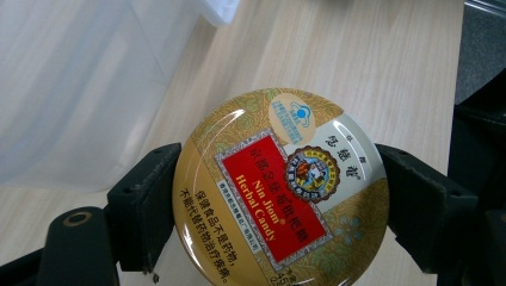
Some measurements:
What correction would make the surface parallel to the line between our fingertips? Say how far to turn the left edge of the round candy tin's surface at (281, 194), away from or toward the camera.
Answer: 0 deg.
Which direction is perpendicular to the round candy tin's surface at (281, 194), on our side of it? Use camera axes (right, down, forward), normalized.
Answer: (0.00, -0.13, -0.99)
